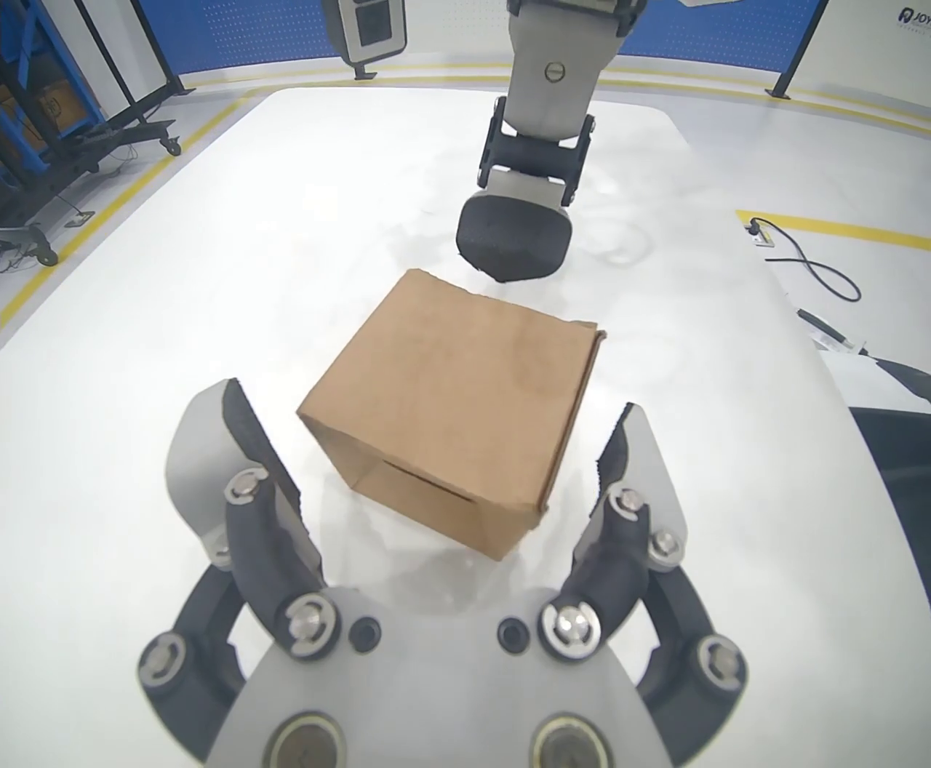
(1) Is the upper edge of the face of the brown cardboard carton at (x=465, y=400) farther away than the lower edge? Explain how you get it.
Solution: Normal (right, down, forward): [0.08, -0.56, -0.83]
Result: yes
